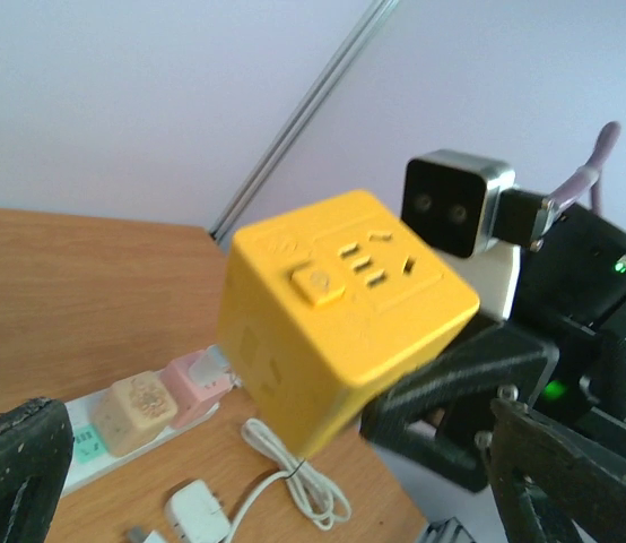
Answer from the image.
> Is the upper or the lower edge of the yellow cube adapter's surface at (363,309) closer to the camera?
lower
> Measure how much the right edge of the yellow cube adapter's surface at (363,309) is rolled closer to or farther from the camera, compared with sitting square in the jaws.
9 degrees farther
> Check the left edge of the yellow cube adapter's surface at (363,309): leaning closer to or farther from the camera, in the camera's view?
closer
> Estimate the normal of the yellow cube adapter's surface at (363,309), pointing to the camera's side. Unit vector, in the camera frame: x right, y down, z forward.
(0.22, -0.63, -0.74)
